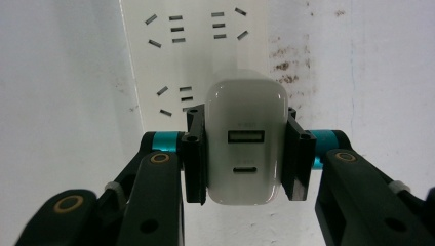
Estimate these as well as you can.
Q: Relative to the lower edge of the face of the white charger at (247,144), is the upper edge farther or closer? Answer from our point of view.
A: Closer
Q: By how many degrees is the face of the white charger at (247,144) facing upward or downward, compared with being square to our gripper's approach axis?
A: 3 degrees upward
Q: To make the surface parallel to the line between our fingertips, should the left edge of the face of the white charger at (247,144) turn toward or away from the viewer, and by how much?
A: Turn it 1 degree away from the viewer
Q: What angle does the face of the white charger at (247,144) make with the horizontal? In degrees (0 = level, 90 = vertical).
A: 7 degrees
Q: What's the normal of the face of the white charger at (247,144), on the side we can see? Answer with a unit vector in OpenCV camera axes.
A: [0.02, 0.25, -0.97]
